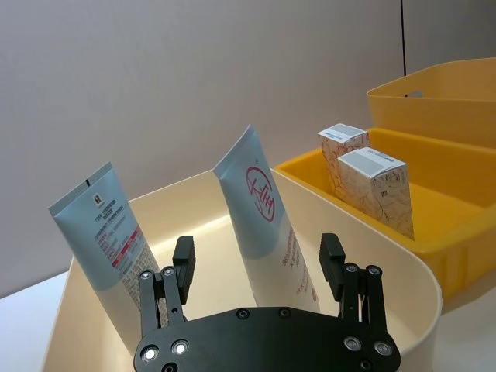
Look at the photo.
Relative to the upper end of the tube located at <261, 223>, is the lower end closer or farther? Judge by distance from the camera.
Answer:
farther
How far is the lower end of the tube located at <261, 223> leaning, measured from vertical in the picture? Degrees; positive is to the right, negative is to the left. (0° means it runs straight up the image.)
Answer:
19
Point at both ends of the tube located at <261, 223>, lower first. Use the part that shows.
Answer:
<294, 319> and <231, 132>
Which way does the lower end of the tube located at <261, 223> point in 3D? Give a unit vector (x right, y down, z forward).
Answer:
(0.31, 0.91, 0.29)
